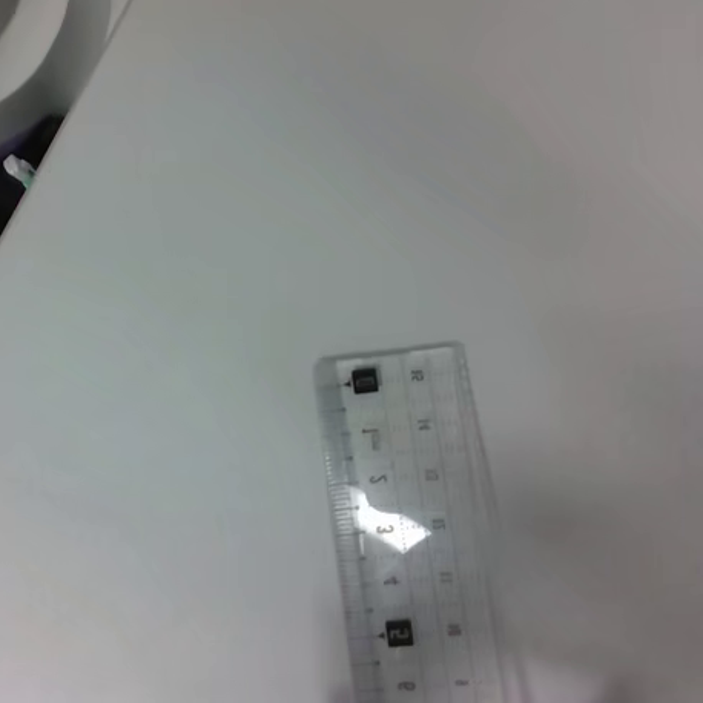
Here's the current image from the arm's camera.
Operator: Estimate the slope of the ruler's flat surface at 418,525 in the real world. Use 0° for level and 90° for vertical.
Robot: 0°
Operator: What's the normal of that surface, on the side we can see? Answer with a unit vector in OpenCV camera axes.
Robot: x=-0.02, y=0.01, z=-1.00
